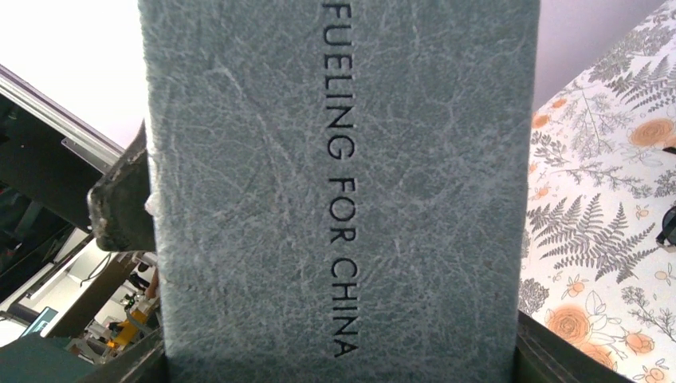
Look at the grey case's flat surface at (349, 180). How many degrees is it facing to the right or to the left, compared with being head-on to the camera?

2 degrees to the right

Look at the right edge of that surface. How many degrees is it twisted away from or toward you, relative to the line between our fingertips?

3 degrees away from me

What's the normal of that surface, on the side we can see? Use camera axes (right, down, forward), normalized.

[0.01, 0.15, -0.99]

